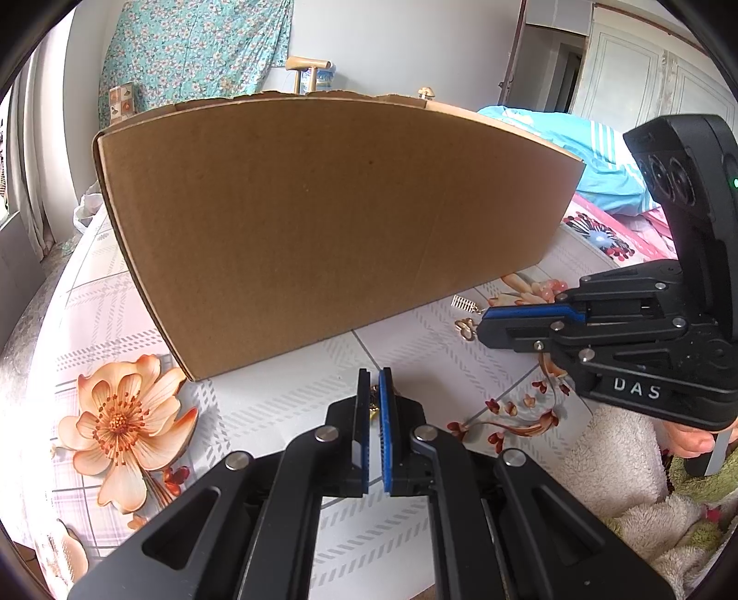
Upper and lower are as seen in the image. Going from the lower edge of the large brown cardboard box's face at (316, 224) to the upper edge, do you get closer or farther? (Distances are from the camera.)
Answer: Closer.
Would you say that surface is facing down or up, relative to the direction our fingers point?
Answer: Down.
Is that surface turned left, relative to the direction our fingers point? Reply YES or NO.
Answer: NO
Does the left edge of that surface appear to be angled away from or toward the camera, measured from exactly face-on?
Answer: Toward.
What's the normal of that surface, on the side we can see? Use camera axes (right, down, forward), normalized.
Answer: x=0.48, y=0.67, z=-0.57
